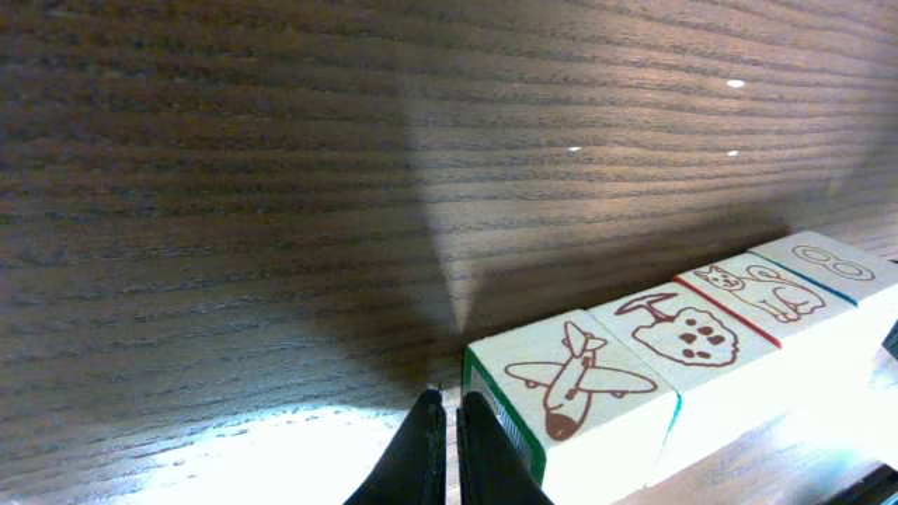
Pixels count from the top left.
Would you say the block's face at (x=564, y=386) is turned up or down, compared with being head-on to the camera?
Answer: Up.
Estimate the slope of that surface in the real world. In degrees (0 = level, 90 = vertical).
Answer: 88°.
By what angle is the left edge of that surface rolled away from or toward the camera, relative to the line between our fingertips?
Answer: 0°.
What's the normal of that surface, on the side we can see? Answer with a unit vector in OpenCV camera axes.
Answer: (0.00, -0.89, -0.46)
